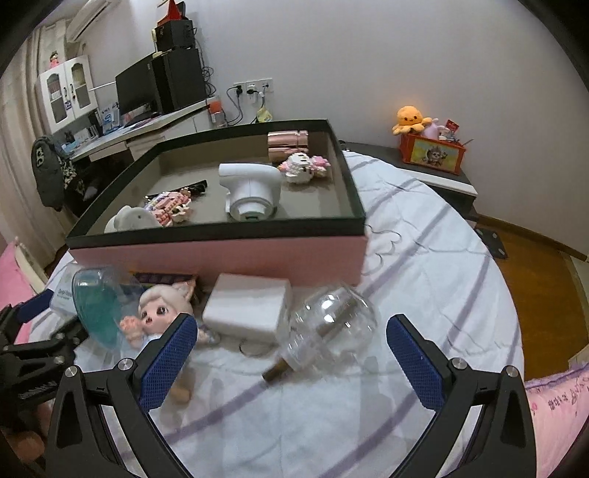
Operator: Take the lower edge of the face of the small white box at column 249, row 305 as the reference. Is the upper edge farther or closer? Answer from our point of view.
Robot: farther
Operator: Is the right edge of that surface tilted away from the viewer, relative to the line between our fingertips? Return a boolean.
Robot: false
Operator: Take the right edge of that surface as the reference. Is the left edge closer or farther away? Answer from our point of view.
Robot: farther away
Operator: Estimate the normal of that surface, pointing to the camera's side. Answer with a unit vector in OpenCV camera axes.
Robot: [-0.13, -0.70, -0.70]
